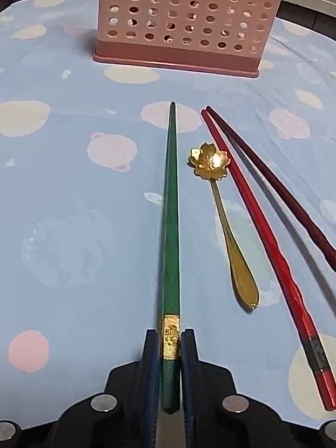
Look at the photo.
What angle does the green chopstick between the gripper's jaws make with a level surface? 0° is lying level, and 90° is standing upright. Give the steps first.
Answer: Ends: lower <170, 412>; upper <170, 102>
Axis, upper to lower (right, down, forward): x=-0.01, y=0.69, z=-0.73
Up: x=0.14, y=-0.62, z=-0.77
Result: 8°
